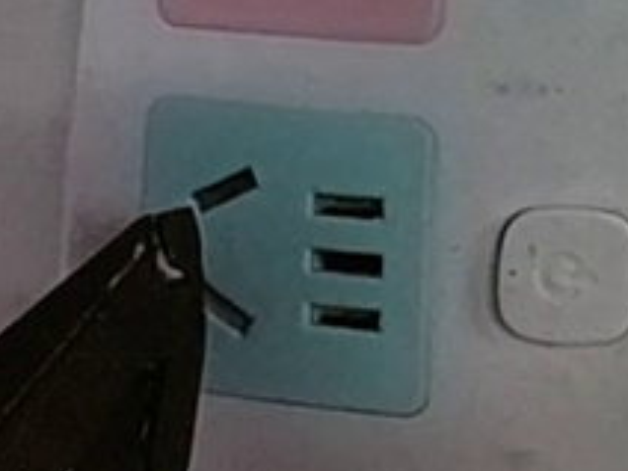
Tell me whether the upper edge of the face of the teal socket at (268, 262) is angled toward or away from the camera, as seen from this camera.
toward
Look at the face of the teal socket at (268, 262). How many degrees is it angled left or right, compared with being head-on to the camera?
left by 17°
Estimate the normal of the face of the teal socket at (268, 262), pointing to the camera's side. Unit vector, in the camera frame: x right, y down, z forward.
[-0.25, 0.12, -0.96]
